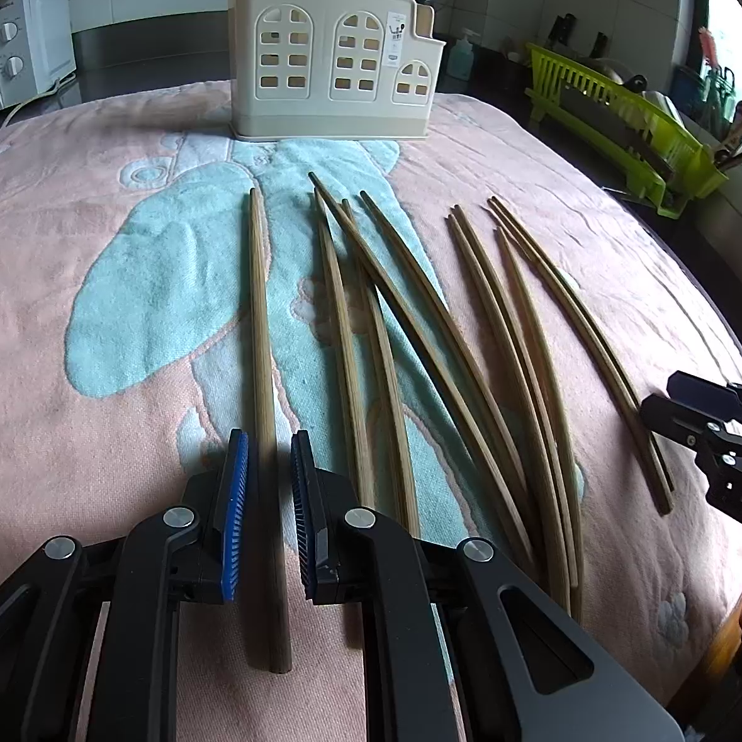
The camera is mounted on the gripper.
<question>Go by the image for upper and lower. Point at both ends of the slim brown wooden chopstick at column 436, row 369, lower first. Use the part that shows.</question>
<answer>column 533, row 578 and column 307, row 174</answer>
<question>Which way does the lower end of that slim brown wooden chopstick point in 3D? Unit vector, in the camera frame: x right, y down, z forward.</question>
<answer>[0.40, 0.81, -0.43]</answer>
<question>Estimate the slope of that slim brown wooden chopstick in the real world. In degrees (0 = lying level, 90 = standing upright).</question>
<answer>2°</answer>
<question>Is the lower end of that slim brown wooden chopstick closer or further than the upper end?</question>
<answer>closer</answer>
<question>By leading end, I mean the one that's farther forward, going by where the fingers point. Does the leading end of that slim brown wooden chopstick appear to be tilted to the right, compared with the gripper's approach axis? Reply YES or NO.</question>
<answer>NO</answer>
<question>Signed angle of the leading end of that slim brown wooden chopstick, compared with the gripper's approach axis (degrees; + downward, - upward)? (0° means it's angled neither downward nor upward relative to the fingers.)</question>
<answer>-38</answer>
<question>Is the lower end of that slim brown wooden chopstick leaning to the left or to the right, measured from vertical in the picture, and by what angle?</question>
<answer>to the right by 29°</answer>
